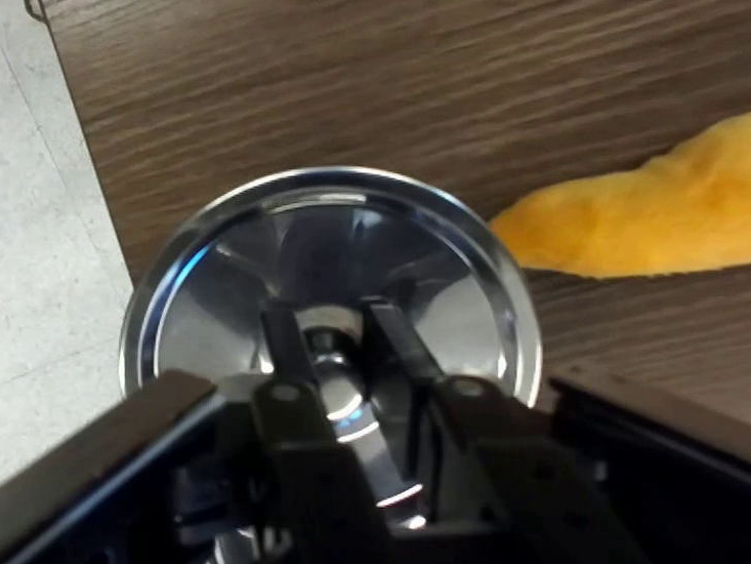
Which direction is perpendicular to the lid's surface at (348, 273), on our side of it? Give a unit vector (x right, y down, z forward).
x=0.06, y=0.27, z=-0.96
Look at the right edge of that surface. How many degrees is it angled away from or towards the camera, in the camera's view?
away by 2°
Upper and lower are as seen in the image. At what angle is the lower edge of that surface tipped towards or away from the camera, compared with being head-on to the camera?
away by 15°
